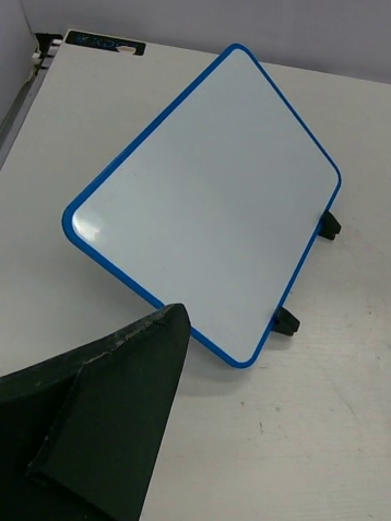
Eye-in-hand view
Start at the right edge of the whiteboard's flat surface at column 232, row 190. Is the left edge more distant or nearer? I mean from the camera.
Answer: Nearer
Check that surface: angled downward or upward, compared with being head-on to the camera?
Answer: Upward
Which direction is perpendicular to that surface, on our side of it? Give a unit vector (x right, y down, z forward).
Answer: (0.48, -0.08, -0.88)
